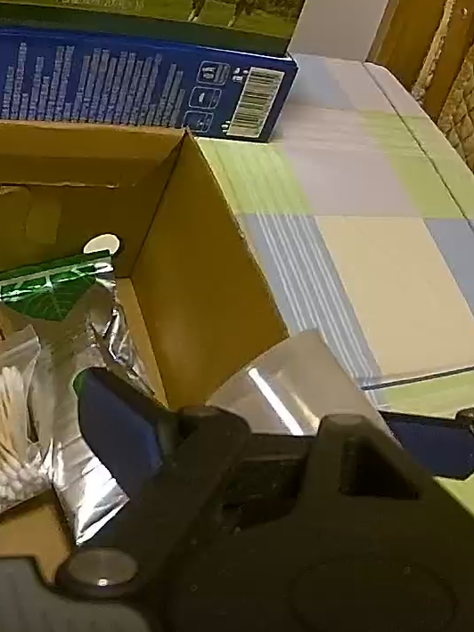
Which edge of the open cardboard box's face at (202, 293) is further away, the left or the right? the left edge
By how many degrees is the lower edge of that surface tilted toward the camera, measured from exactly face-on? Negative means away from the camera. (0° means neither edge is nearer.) -4
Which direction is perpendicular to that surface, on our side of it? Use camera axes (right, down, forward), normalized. (-0.85, 0.05, -0.53)
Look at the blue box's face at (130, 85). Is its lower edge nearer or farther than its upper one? farther
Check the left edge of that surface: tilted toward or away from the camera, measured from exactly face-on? toward the camera
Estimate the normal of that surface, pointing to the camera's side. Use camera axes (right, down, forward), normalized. (0.28, 0.79, -0.54)
